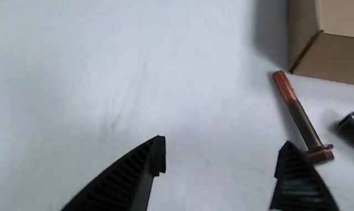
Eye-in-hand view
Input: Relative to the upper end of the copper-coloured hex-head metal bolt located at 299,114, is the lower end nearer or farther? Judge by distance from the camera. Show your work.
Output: Ends: lower 323,162; upper 276,70
Axis, upper to lower (right, down, forward): [0.21, 0.85, -0.48]
Result: nearer
